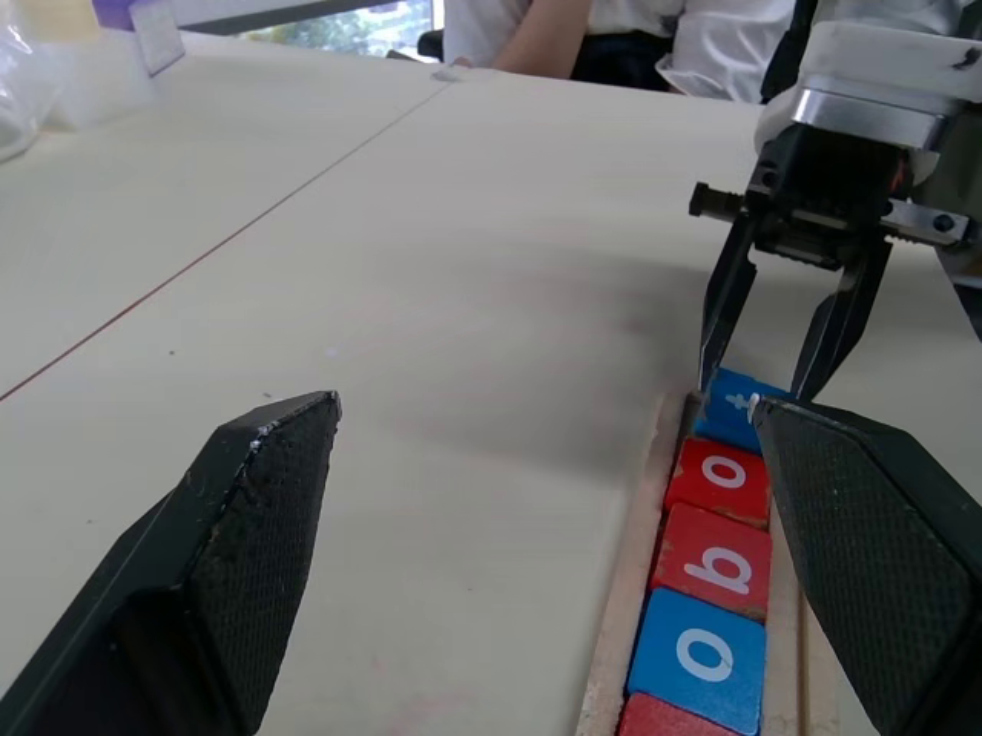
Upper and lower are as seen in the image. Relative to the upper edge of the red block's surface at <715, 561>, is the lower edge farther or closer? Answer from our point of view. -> Closer
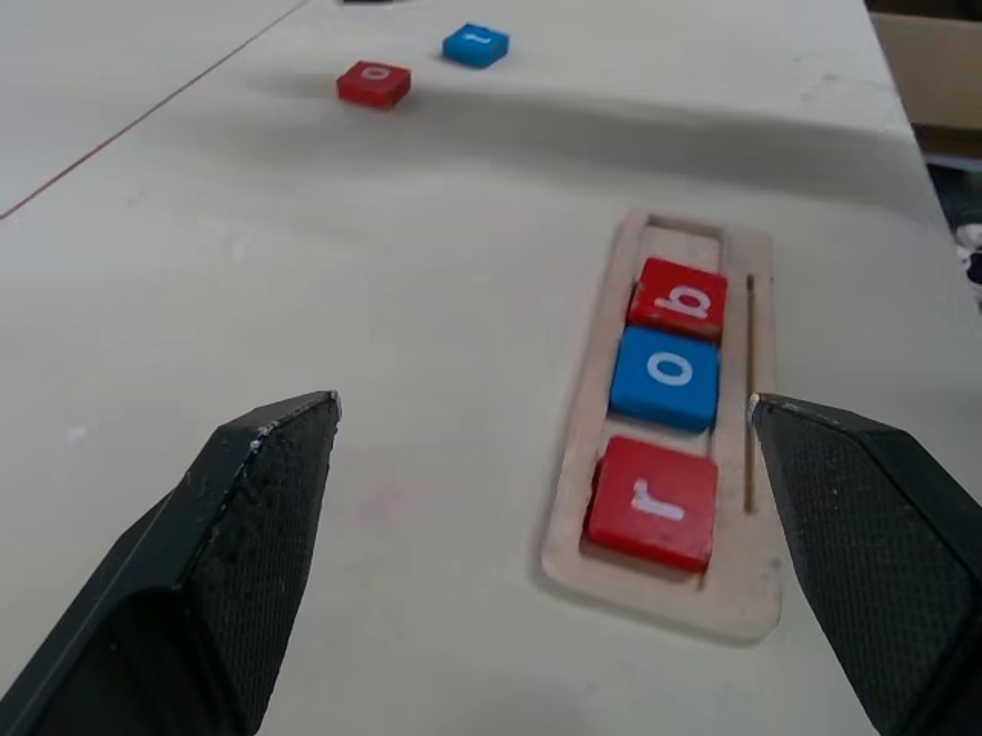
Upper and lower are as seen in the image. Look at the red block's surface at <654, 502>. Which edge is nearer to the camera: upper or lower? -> Lower
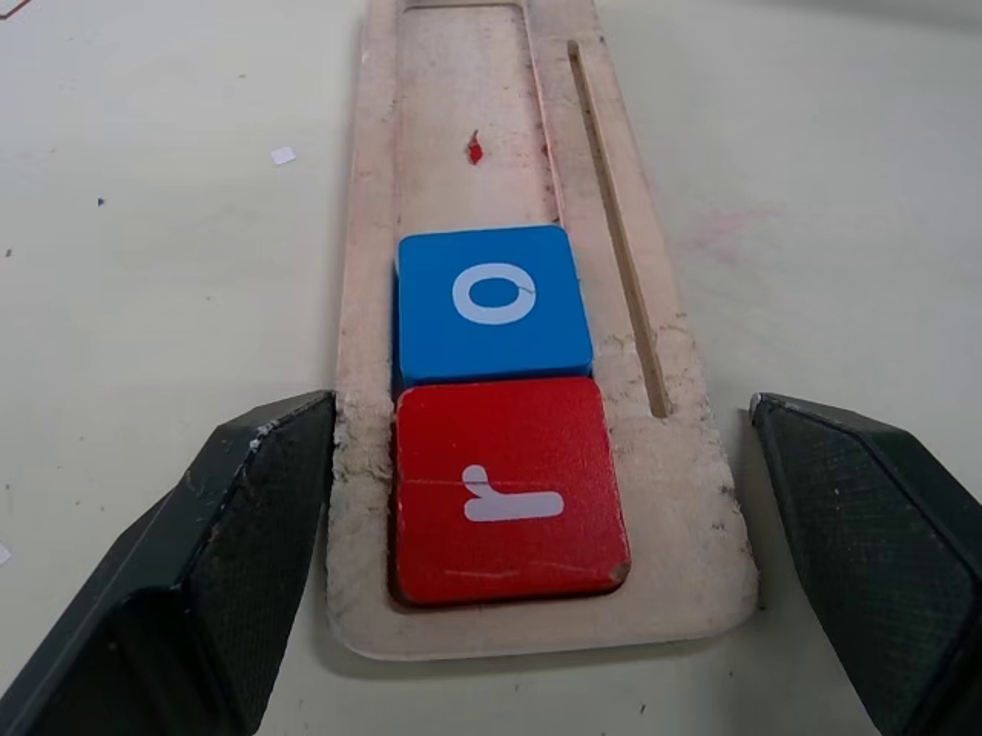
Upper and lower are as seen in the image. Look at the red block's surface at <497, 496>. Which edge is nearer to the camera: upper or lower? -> Lower
